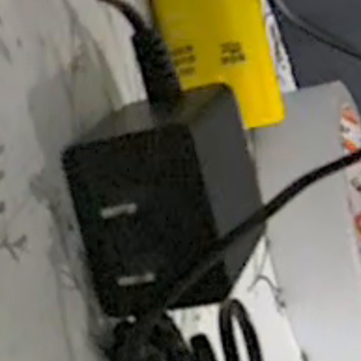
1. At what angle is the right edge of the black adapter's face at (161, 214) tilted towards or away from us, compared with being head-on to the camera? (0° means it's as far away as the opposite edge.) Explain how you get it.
Normal (right, down, forward): x=-0.10, y=0.16, z=-0.98
Result: 7 degrees towards
